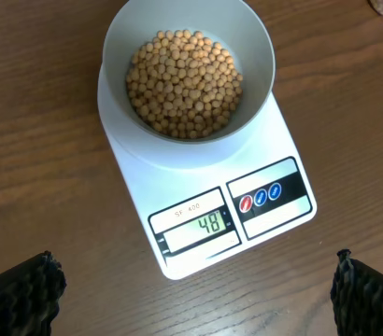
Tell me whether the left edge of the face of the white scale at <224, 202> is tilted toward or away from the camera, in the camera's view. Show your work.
Normal (right, down, forward): (0.12, -0.01, -0.99)
Result: toward the camera
